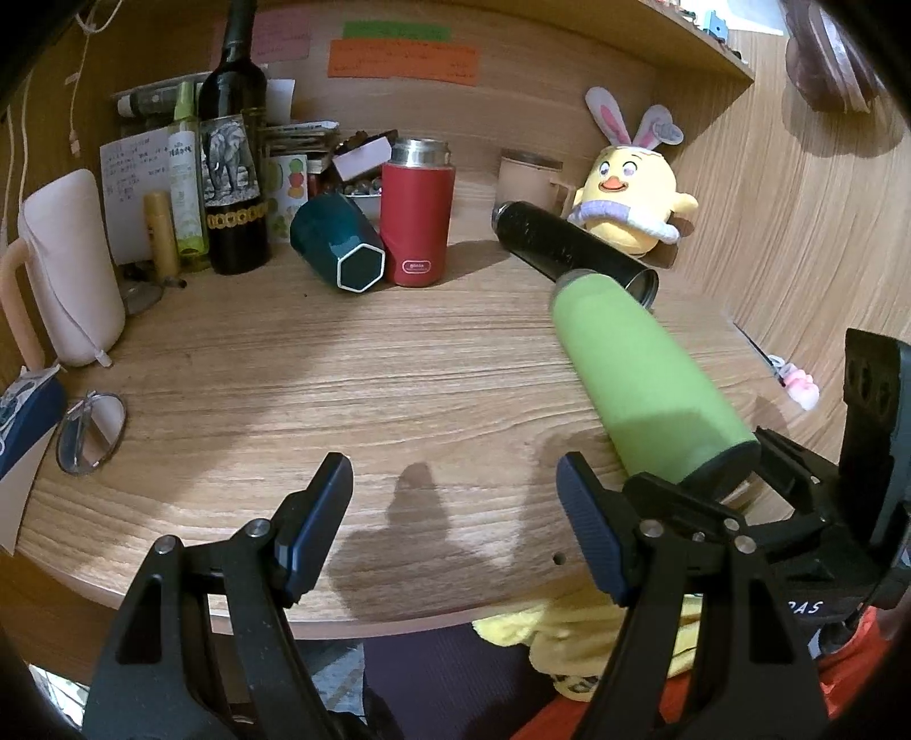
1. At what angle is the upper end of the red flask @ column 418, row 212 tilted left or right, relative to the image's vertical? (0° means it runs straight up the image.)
0 degrees
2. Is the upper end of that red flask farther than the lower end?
no
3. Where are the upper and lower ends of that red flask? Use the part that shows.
column 419, row 138 and column 418, row 286
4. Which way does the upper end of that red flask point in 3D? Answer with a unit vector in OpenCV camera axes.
x=0.04, y=-0.78, z=-0.63
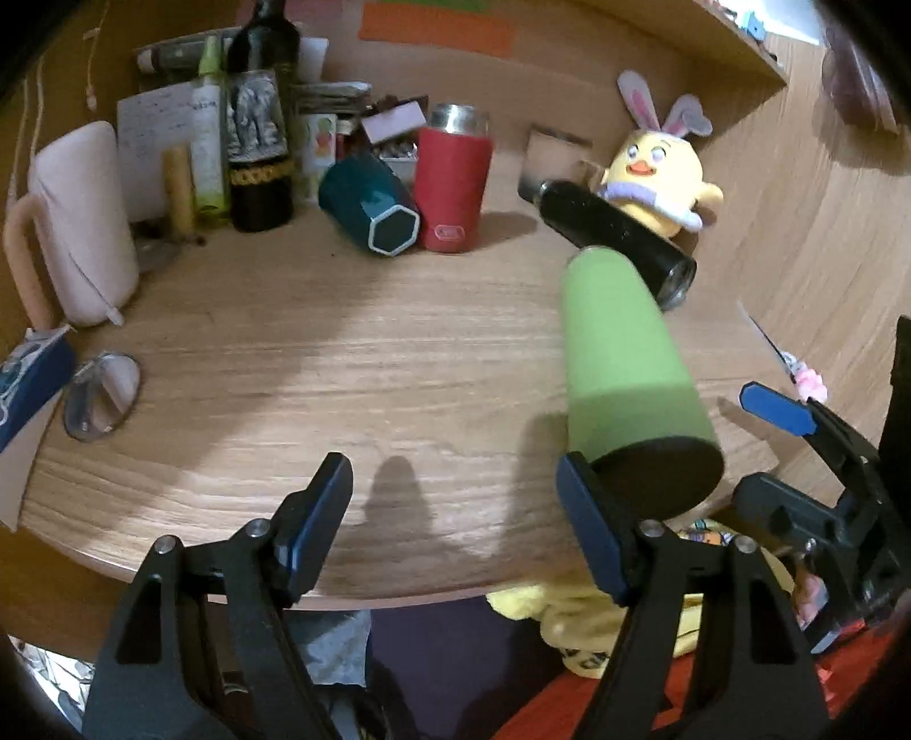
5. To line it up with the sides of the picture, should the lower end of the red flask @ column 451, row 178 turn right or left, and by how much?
turn it right by 6 degrees
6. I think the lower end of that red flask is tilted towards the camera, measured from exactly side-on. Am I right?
no
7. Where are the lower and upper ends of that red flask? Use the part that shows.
column 444, row 252 and column 459, row 105
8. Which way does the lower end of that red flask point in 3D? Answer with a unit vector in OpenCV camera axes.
x=-0.10, y=0.72, z=0.69
